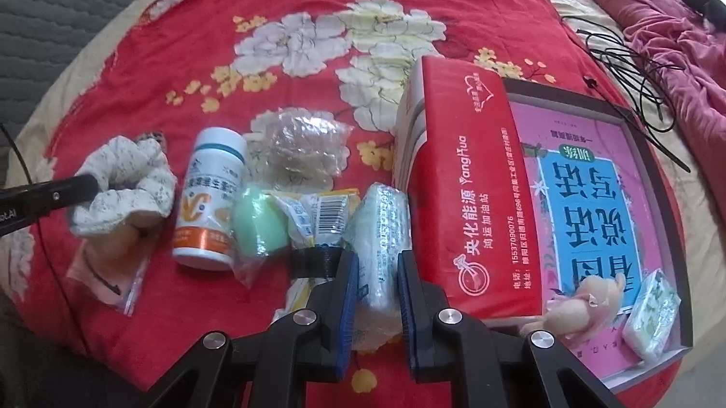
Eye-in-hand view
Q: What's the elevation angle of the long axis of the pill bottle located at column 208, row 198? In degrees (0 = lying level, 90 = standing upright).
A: 1°
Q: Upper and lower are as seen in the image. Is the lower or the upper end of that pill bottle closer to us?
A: the lower end
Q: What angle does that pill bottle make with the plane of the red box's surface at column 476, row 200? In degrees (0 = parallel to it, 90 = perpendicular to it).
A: 2°
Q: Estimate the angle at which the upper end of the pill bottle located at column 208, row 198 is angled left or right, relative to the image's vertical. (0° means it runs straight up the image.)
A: right by 12°
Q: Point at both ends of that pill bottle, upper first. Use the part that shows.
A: column 226, row 128 and column 197, row 269
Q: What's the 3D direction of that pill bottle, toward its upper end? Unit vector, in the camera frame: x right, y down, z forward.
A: (-0.03, -0.90, 0.43)
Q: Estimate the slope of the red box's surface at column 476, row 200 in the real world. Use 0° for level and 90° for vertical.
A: 5°
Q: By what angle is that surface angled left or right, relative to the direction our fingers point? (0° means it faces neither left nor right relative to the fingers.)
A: right by 10°
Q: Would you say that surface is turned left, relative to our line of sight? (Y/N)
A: N
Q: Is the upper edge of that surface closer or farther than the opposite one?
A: farther
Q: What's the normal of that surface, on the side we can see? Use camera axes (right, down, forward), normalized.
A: (0.08, -0.40, -0.91)
